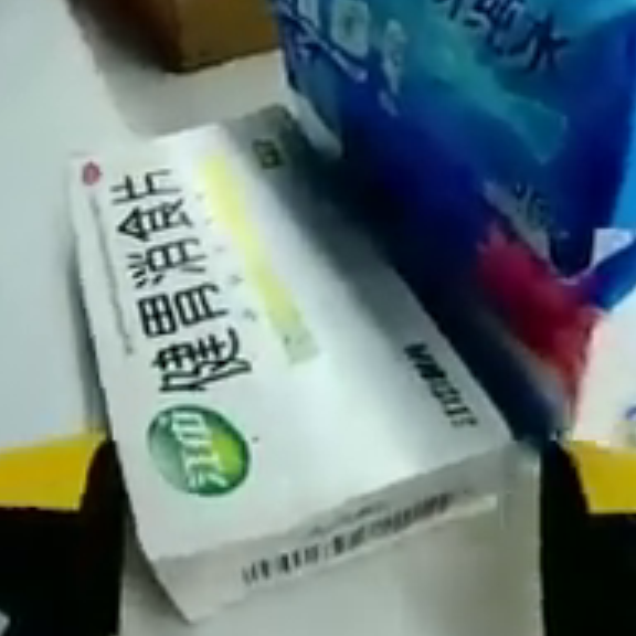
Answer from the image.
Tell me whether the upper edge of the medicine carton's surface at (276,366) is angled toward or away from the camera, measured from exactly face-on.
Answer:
away from the camera
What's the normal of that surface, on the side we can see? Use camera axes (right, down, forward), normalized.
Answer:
x=-0.04, y=-0.66, z=-0.75
